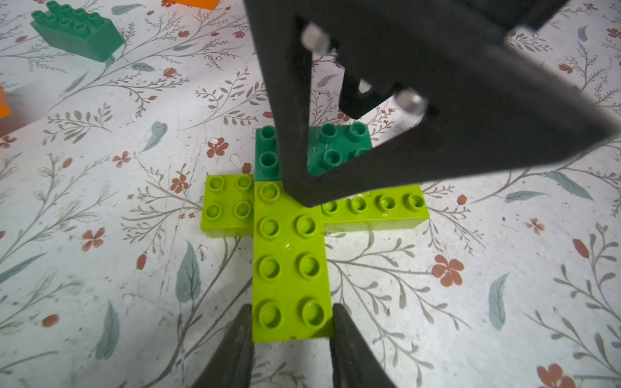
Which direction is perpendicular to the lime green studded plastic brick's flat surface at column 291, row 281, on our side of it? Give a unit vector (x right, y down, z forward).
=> x=0.07, y=-0.41, z=-0.91
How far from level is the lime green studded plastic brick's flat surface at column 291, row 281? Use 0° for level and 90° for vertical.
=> 1°
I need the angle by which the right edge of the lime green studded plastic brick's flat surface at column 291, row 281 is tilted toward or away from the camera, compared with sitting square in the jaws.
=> 1° away
